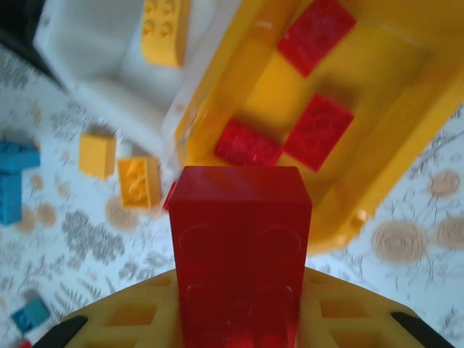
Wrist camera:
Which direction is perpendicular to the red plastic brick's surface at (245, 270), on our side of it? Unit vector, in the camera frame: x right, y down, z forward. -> x=-0.03, y=0.37, z=-0.93
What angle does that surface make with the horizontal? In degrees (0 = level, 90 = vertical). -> 17 deg
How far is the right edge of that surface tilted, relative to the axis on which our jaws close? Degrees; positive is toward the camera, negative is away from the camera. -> 2
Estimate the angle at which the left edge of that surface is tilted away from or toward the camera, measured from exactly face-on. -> 0 deg
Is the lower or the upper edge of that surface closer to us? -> upper
